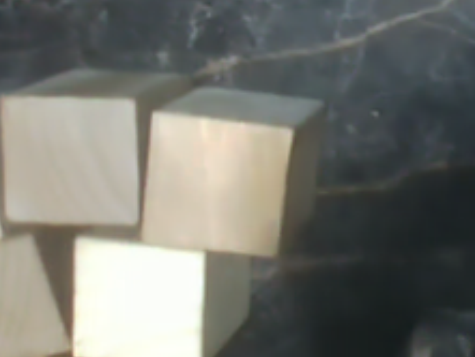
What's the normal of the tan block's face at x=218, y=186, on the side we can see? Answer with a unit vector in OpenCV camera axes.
[-0.29, 0.26, -0.92]
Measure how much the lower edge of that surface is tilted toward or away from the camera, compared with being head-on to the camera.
16° away
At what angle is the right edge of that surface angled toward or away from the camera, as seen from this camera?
19° toward
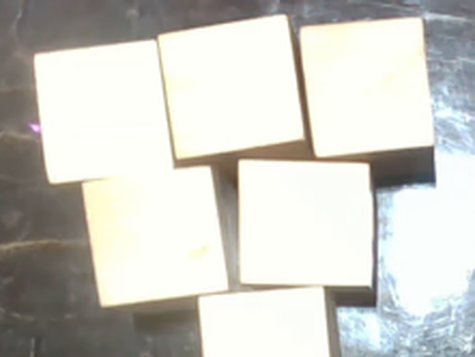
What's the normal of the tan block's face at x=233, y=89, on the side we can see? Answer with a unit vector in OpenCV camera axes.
[-0.23, -0.20, -0.95]
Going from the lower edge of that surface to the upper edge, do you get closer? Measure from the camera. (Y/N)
N
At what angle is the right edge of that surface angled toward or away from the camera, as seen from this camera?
14° toward
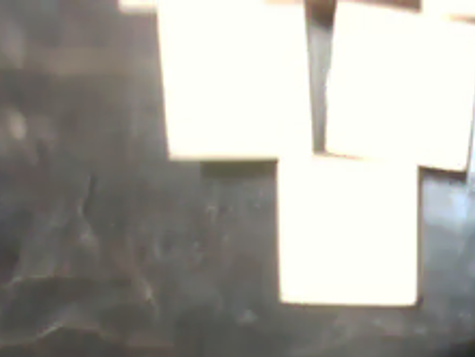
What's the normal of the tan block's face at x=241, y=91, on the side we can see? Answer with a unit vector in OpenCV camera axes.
[-0.22, 0.01, -0.97]
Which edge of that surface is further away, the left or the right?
left
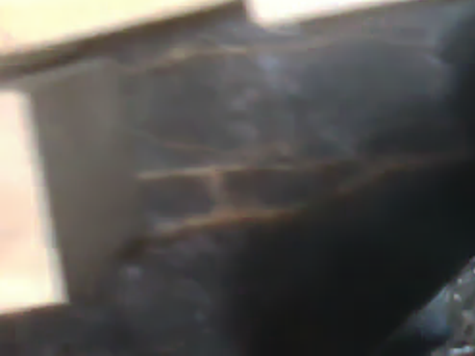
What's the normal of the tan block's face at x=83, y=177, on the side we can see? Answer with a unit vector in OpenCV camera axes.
[0.96, -0.12, -0.24]
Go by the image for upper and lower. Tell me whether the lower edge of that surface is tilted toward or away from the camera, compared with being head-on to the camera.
toward
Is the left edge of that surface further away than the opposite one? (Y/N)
N
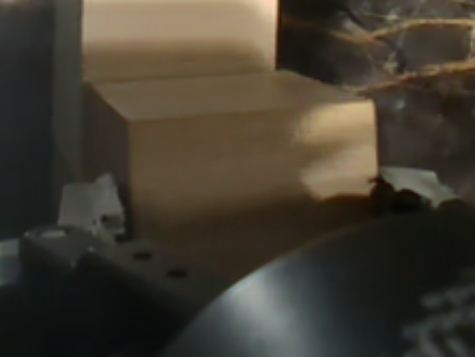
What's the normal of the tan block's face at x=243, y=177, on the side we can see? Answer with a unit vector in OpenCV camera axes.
[0.33, 0.15, -0.93]
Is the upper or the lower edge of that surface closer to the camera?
upper
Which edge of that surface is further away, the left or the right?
right
